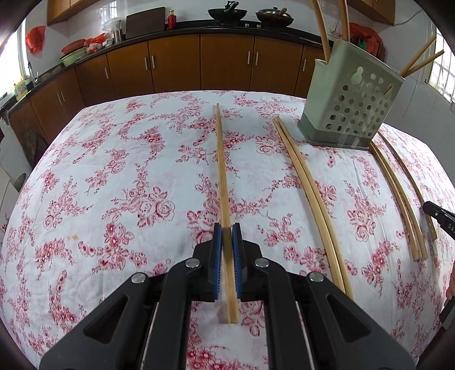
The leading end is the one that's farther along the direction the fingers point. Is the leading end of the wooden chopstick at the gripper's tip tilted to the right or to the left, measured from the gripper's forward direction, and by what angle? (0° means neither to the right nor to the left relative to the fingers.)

left by 5°

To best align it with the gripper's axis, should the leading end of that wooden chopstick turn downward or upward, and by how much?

turn it down by 35°

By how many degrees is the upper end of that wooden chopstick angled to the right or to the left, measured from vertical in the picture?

left by 4°

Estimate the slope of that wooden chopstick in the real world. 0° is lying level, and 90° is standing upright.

1°

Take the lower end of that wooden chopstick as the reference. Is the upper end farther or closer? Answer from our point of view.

farther

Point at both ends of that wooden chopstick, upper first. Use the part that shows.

(217, 103) and (233, 323)

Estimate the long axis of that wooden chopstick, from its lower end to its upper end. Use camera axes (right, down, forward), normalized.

(-0.07, -0.77, 0.63)

